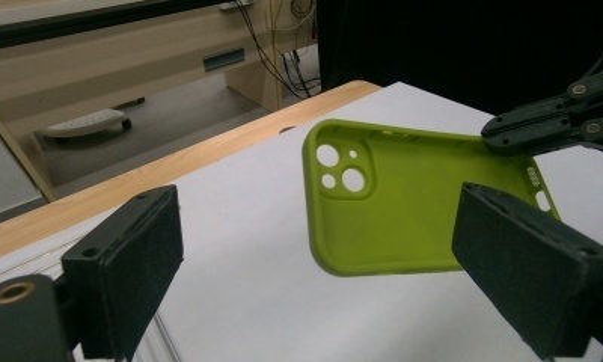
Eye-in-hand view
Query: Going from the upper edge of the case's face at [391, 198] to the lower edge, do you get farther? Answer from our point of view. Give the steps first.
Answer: Normal (right, down, forward): (0.36, -0.34, -0.87)
Result: No.
